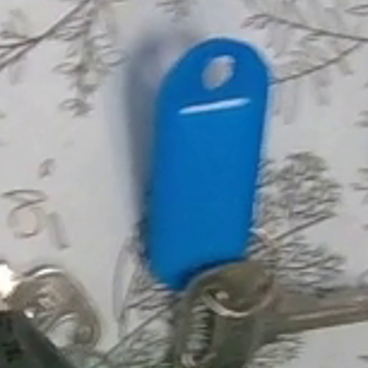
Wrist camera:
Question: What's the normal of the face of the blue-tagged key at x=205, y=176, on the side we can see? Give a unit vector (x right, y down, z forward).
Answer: (0.48, 0.34, -0.81)

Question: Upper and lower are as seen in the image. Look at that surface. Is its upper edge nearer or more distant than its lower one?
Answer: Nearer

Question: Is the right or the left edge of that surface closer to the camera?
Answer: The left edge

